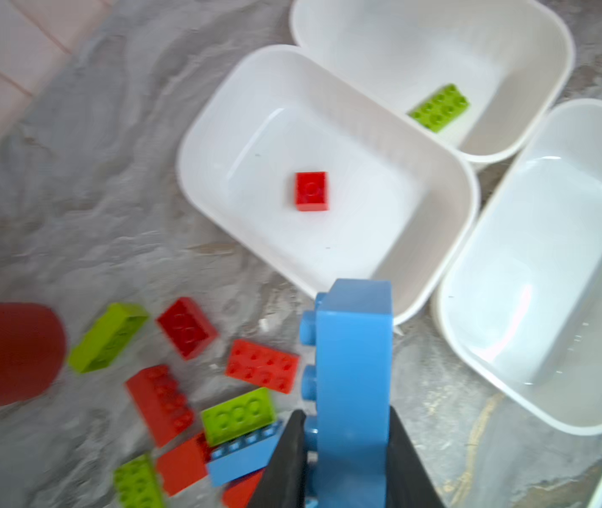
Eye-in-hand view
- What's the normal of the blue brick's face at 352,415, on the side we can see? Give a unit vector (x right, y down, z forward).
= (-0.27, 0.20, -0.94)
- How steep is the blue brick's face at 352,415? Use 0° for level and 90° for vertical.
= 22 degrees.
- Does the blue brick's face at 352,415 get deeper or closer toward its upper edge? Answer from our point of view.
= Closer.
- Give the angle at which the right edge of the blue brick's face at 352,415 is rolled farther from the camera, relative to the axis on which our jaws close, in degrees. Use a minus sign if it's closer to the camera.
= -8
